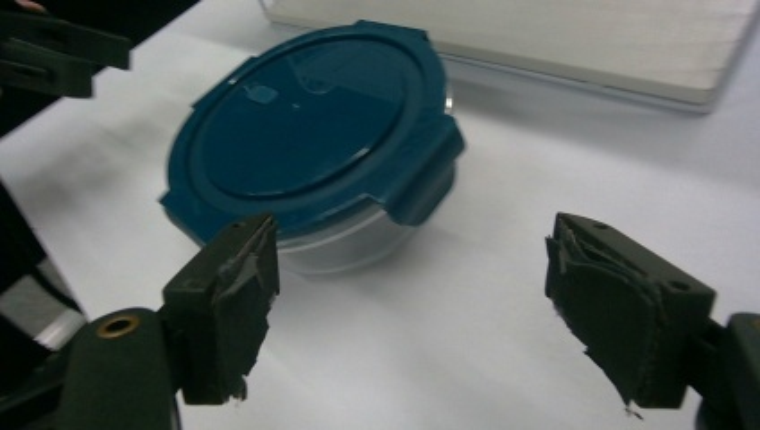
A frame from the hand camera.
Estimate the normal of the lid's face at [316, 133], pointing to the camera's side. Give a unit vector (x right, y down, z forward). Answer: (-0.26, -0.54, -0.80)
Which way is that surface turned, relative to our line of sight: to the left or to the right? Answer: to the left
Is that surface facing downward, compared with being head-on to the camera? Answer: no
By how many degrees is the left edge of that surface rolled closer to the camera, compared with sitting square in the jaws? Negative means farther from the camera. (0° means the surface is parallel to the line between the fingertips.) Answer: -16
